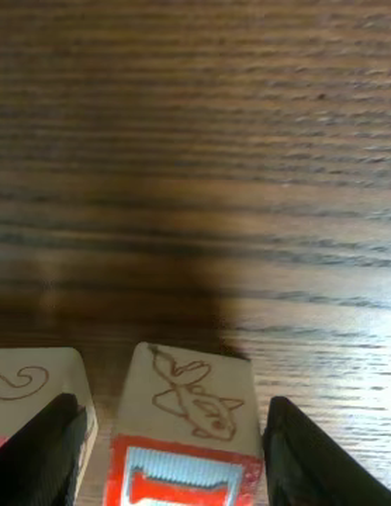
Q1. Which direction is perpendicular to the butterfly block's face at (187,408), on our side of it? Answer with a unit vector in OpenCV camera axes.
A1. [0.11, -0.92, -0.38]

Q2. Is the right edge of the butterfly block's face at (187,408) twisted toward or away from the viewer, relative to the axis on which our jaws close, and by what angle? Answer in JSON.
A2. {"direction": "away", "degrees": 5}

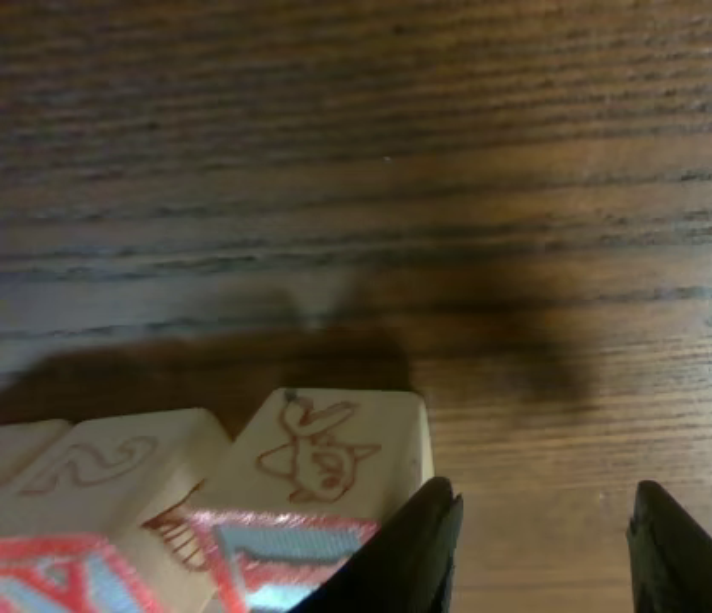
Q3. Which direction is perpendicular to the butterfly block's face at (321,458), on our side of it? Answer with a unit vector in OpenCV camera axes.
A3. [-0.20, -0.84, -0.51]

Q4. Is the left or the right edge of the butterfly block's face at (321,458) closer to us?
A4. right

